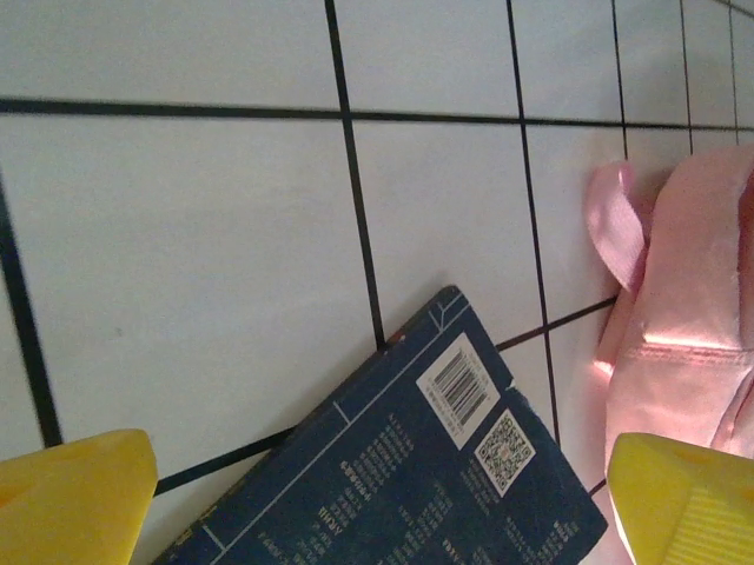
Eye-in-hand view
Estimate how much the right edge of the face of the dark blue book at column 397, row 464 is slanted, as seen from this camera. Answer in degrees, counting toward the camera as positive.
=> -37
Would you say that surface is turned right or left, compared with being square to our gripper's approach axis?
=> right
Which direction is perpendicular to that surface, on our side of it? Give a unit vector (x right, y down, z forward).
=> [0.54, -0.08, -0.84]
